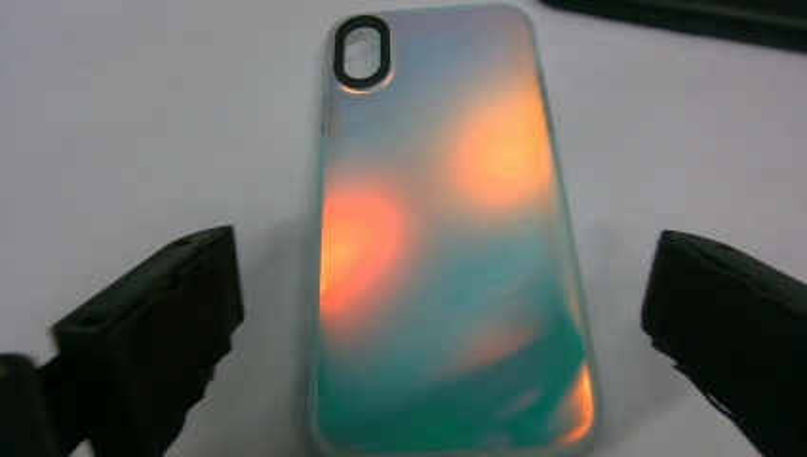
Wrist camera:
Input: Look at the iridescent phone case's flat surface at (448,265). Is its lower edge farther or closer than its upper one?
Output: closer
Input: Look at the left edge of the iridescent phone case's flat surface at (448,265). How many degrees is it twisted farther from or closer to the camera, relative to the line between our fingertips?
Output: farther from the camera by 3 degrees
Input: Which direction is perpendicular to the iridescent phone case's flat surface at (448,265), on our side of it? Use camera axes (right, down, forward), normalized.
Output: [-0.06, -0.36, -0.93]
